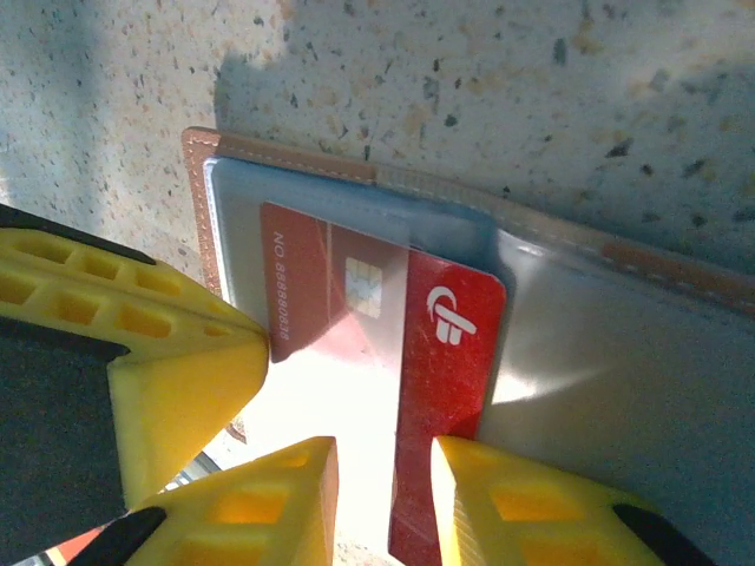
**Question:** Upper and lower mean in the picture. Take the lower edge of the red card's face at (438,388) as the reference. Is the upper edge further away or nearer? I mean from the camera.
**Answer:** nearer

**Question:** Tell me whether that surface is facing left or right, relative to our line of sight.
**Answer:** left

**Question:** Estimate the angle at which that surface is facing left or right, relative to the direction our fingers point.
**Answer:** left by 34°

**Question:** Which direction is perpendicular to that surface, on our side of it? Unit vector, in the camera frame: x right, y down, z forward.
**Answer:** x=-0.57, y=0.35, z=-0.74

